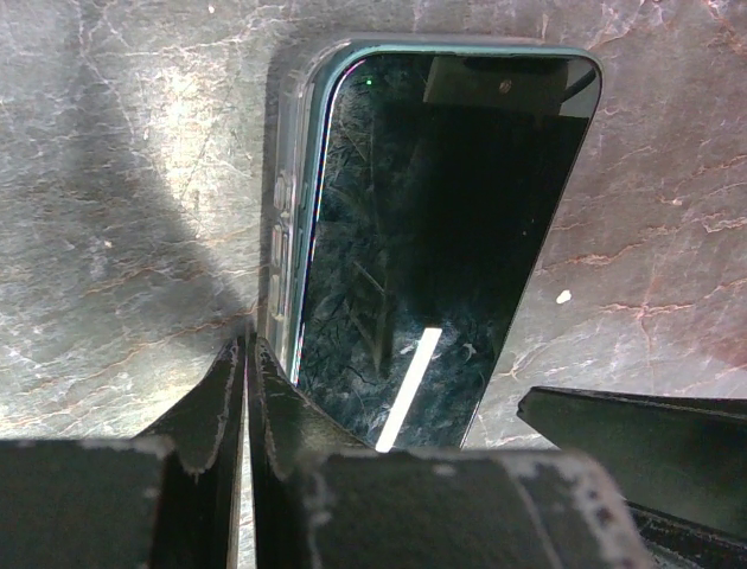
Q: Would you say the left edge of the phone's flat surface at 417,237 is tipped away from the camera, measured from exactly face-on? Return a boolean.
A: False
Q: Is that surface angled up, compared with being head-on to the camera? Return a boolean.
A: False
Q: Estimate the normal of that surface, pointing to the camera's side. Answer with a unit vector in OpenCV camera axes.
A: (0.47, 0.47, -0.75)
